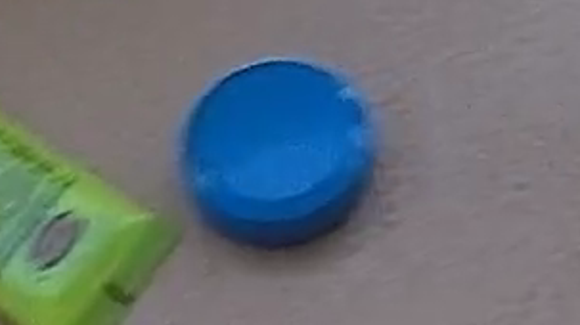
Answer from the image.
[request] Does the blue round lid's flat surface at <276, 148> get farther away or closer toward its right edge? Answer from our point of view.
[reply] Closer.
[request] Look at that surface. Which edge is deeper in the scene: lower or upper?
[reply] Upper.
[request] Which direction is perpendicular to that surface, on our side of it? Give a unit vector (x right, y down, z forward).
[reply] [-0.11, -0.55, -0.83]
